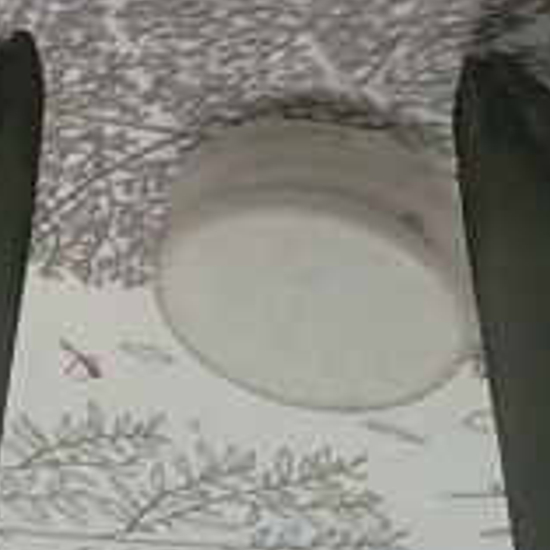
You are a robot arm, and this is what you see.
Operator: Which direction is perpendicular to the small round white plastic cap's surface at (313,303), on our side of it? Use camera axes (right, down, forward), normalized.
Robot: [-0.22, 0.74, -0.64]
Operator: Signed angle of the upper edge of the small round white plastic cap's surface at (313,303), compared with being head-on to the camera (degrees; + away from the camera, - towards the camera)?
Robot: -50
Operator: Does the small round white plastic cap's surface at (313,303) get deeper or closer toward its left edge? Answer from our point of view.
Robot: deeper
